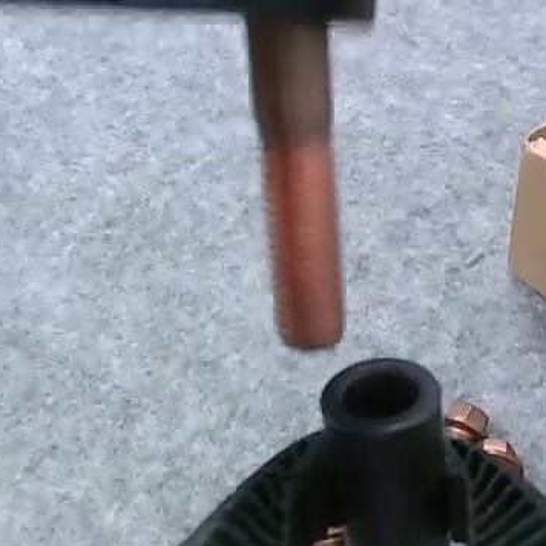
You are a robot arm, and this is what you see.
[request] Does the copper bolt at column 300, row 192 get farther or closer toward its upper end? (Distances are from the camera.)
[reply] closer
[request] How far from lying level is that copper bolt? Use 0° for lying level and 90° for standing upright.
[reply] 63°
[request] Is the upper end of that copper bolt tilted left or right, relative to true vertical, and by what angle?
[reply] 8° right
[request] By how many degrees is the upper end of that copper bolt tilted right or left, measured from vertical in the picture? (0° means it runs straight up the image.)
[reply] 5° left
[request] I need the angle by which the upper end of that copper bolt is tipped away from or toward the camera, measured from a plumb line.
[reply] 26° away
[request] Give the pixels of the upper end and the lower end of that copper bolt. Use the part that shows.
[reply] column 283, row 17 and column 314, row 348
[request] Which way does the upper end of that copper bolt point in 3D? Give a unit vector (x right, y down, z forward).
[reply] (-0.09, -0.90, -0.42)
